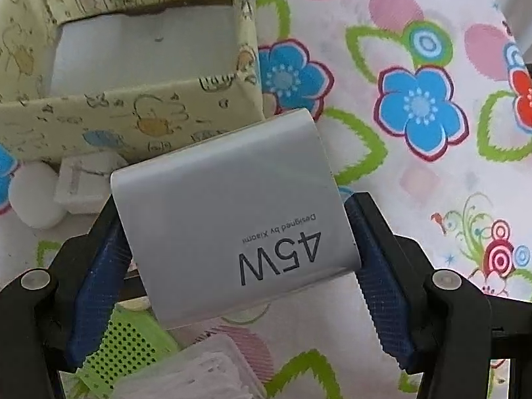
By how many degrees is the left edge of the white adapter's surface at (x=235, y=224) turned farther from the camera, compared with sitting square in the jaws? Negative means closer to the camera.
2
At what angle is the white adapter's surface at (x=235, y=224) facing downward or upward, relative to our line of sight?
6 deg downward
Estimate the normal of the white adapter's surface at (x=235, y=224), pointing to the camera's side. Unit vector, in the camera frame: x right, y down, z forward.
[0.03, 0.05, -1.00]
